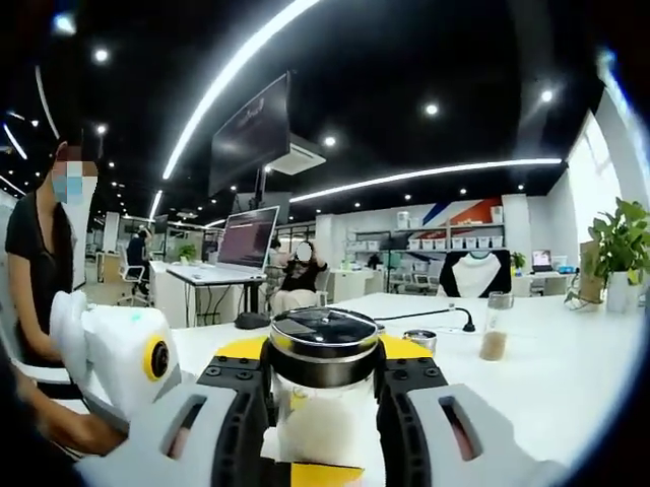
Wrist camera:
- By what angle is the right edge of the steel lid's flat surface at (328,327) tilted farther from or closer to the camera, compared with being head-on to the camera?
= 5 degrees farther
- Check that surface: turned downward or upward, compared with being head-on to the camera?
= Up
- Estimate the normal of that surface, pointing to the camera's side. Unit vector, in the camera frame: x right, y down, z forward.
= (0.03, -1.00, -0.06)
